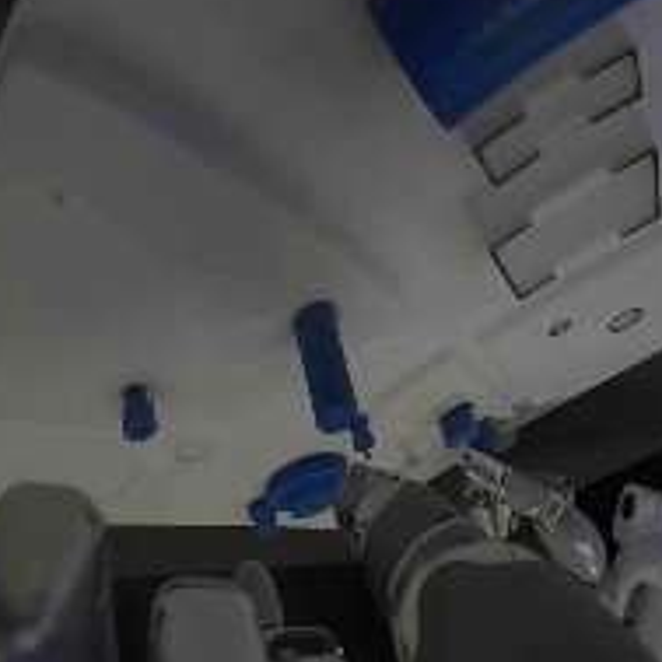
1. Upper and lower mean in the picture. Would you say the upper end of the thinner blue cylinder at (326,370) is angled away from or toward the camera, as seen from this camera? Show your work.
Ends: upper (308,306); lower (343,433)
Axis, lower to upper (right, down, forward): (-0.29, -0.83, 0.48)
Result: away
